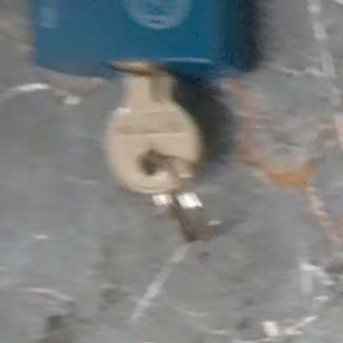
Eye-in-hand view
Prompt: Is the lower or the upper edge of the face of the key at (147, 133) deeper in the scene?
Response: Upper.

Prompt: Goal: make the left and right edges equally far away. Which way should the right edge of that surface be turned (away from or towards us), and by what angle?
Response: Turn it away from us by 41 deg.

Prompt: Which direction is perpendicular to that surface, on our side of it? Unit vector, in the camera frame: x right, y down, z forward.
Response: x=-0.64, y=-0.07, z=-0.77

